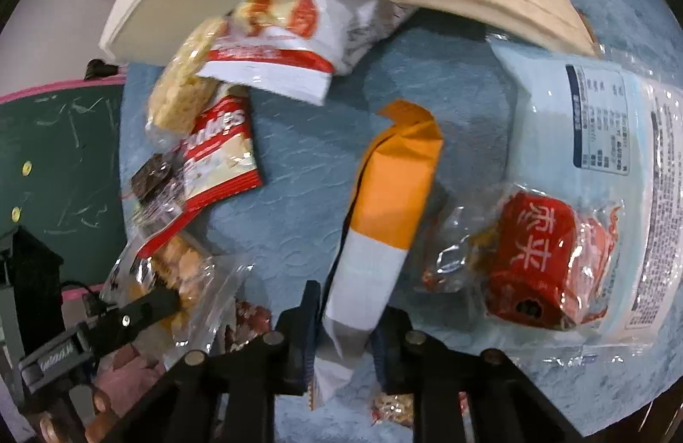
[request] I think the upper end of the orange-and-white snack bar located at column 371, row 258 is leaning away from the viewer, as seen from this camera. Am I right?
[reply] No
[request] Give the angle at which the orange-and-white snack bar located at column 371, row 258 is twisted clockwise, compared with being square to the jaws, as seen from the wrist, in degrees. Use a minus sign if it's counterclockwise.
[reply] 15
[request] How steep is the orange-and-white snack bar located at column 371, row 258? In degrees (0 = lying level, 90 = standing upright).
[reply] 3 degrees
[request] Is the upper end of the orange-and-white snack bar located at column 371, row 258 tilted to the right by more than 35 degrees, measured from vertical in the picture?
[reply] No
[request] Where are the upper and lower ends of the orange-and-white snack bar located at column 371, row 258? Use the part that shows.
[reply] column 419, row 104 and column 314, row 408
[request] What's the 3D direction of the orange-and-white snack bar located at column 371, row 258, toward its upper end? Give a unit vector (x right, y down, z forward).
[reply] (0.26, -0.93, -0.27)
